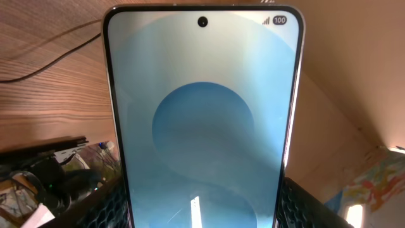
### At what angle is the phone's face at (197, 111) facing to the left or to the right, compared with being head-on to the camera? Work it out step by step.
Normal (right, down, forward): [0.01, 0.28, -0.96]
Result: left by 1°

